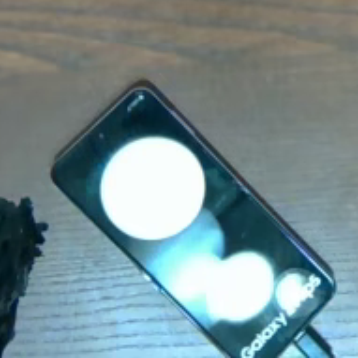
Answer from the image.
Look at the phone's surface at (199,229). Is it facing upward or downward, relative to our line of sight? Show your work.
Normal (right, down, forward): [-0.01, 0.14, -0.99]
Result: downward
